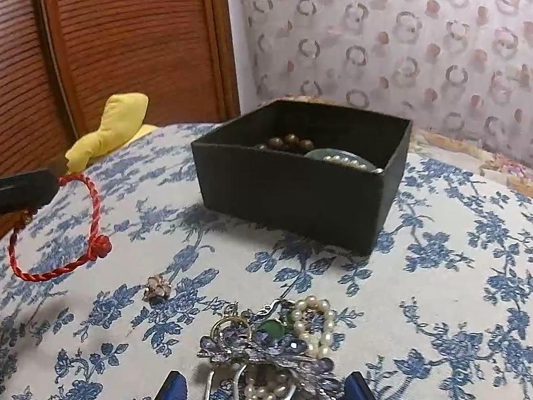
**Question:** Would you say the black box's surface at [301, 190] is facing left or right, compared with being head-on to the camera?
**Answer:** left

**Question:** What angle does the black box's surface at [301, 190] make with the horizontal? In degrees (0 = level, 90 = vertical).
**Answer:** 89 deg

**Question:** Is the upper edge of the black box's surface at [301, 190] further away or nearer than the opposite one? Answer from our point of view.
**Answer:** nearer

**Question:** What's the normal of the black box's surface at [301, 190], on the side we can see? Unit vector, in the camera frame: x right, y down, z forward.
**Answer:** x=-0.50, y=0.50, z=-0.71

